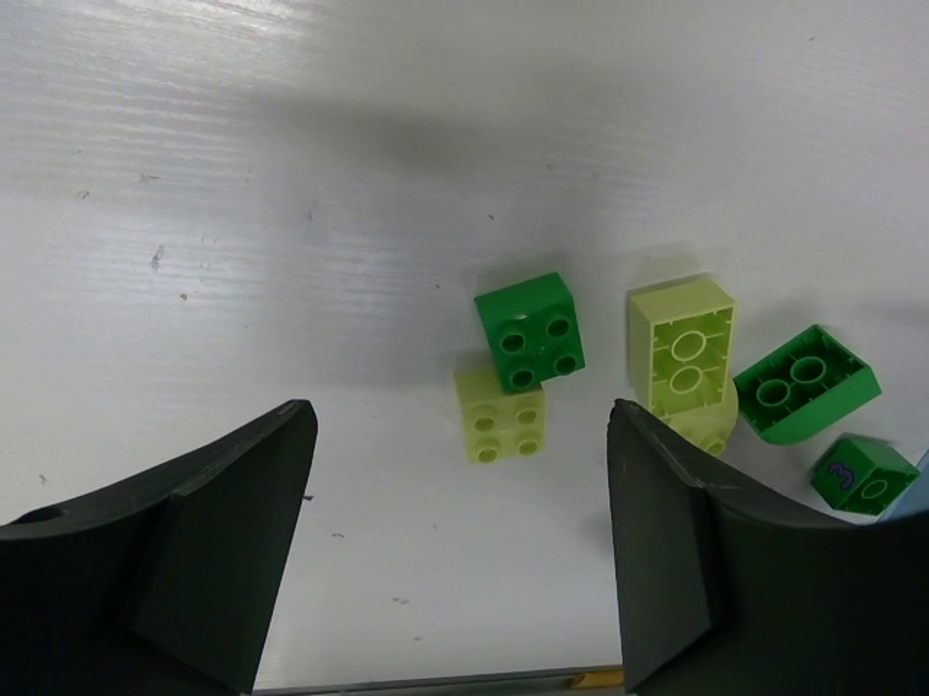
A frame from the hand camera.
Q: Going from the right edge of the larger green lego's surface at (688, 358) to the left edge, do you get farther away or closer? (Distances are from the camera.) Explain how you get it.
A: Normal (right, down, forward): (0.13, 0.53, -0.84)
Result: Closer.
